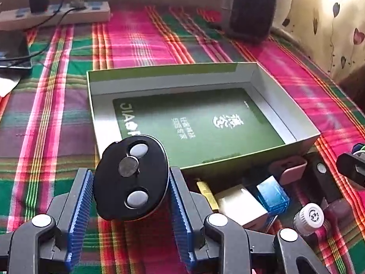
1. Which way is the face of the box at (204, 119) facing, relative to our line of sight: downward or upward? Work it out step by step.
Normal (right, down, forward): x=0.20, y=-0.67, z=-0.72
Result: Upward
